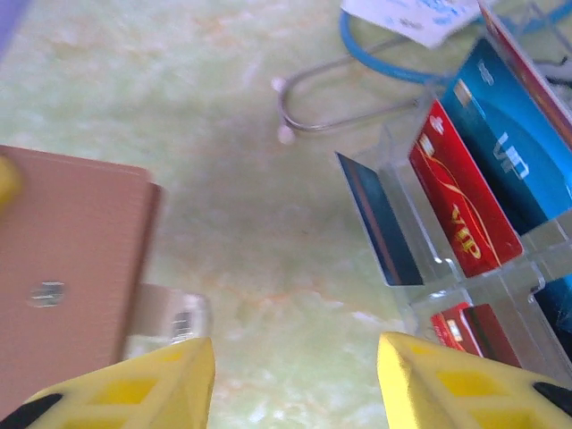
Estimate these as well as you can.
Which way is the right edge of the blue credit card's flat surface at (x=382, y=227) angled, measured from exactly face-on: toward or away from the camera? away
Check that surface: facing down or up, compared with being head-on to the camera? up
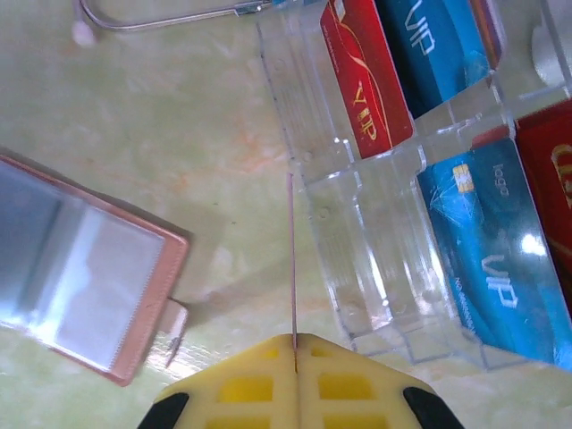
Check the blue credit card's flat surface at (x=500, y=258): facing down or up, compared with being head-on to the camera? down
